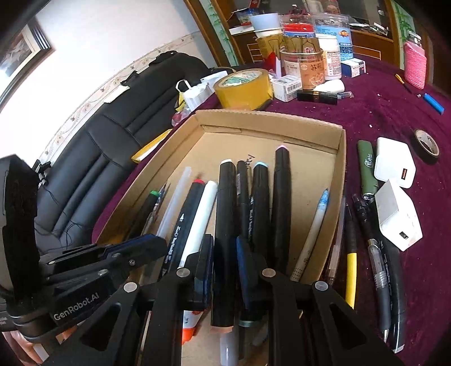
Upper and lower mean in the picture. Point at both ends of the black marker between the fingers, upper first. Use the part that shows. (227, 159) and (222, 329)
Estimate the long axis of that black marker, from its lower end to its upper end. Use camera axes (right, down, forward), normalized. [0.02, -0.70, 0.72]
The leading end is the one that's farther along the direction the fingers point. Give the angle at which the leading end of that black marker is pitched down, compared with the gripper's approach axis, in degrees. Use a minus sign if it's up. -33
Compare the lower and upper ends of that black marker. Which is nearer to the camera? Lower.
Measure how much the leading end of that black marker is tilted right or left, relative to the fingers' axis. Right by 2°.
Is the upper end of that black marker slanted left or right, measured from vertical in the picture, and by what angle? Right by 2°.
